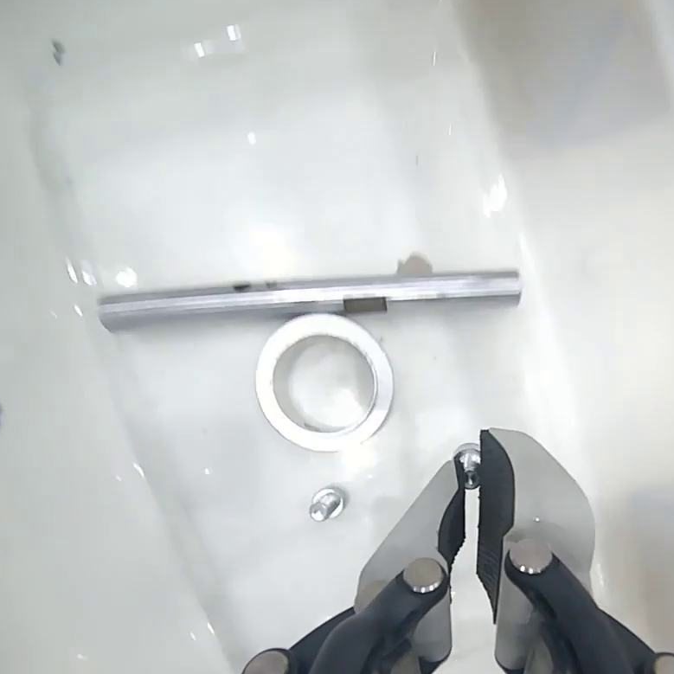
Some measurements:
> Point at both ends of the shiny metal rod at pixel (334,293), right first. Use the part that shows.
(521,284) and (98,313)
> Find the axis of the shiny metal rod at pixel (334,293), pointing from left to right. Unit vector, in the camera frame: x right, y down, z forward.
(0.97, -0.10, -0.20)
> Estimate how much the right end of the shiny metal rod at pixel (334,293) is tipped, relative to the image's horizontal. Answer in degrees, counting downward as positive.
-4
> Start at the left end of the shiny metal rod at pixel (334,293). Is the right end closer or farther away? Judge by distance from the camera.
Closer.
